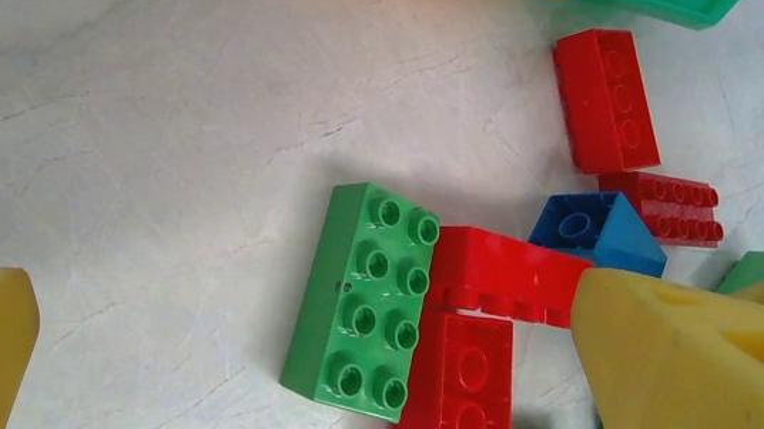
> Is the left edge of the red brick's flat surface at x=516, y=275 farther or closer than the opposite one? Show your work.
Normal (right, down, forward): [0.59, 0.04, -0.81]
Result: closer
